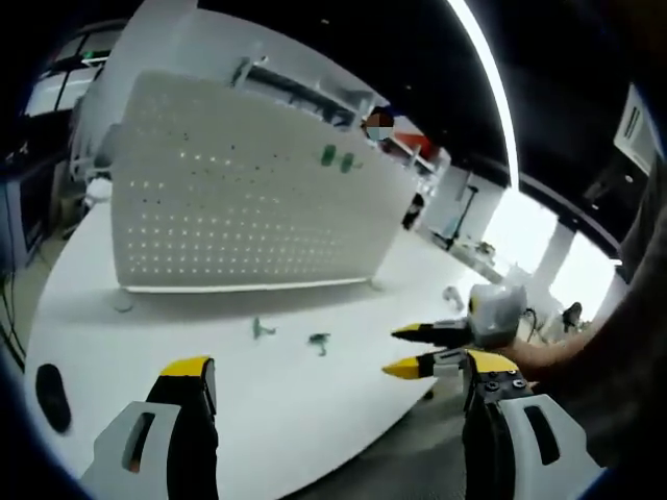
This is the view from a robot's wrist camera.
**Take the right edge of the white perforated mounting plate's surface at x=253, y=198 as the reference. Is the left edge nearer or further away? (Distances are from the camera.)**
Nearer

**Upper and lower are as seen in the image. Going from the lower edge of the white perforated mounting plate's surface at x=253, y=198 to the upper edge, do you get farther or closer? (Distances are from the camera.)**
Closer

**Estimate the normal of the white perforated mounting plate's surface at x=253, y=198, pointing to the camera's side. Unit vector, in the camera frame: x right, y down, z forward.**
(0.56, 0.51, -0.65)

